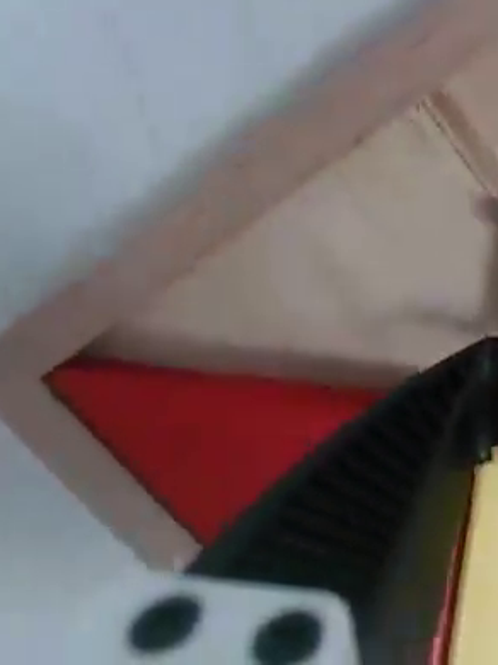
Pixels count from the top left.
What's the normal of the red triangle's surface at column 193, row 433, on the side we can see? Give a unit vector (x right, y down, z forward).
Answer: [-0.32, 0.27, -0.91]
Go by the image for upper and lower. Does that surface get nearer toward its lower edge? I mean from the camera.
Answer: no
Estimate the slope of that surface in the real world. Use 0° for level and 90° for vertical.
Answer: 2 deg
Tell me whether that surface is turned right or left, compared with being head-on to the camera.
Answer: left
